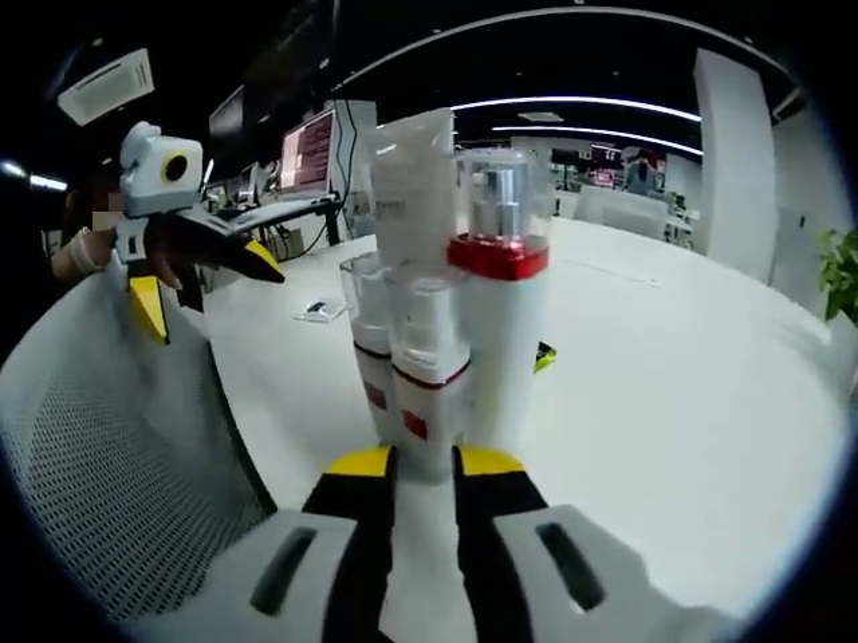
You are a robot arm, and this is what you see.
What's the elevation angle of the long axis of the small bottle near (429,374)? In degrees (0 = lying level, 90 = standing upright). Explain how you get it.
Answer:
Ends: lower (429,483); upper (429,264)
Axis, upper to lower (right, down, forward): x=0.00, y=0.91, z=0.42
Up: x=-0.06, y=-0.86, z=-0.50
Result: 84°.
